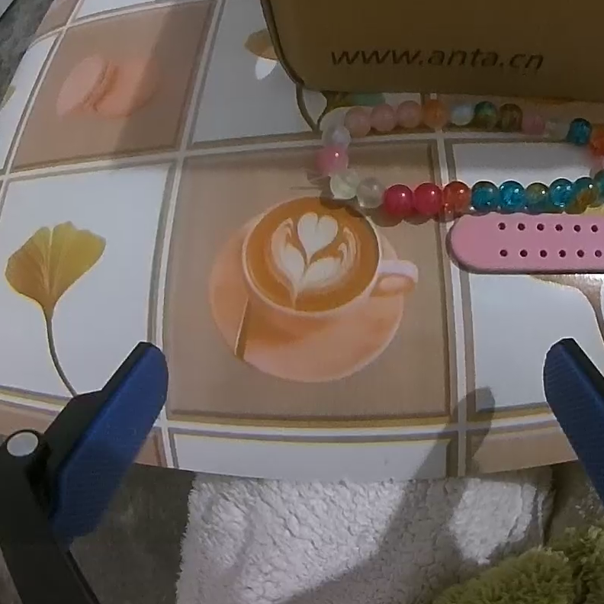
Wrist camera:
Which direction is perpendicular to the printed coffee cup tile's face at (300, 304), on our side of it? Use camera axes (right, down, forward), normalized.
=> [-0.16, -0.26, -0.95]
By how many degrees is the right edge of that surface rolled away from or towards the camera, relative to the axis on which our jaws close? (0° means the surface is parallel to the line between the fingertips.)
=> Towards the camera by 4 degrees.
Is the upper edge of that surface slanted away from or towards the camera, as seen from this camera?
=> Away from the camera.
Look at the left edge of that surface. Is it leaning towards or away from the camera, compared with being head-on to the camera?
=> Away from the camera.
